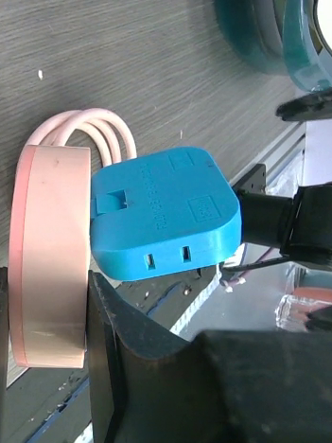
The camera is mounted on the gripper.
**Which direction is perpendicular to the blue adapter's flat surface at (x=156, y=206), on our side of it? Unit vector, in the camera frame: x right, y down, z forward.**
x=-0.10, y=-0.75, z=-0.65

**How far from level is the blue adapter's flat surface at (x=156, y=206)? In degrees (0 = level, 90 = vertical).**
84 deg.

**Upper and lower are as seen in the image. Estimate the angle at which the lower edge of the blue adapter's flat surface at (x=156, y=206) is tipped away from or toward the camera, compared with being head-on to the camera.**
Toward by 51 deg.

